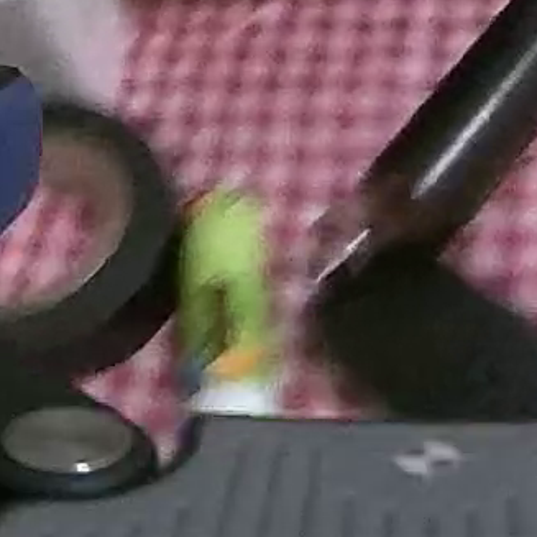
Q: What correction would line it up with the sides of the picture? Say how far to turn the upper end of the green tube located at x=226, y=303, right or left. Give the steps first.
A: Ends: upper x=220, y=187; lower x=233, y=419
Result: turn it 3 deg right
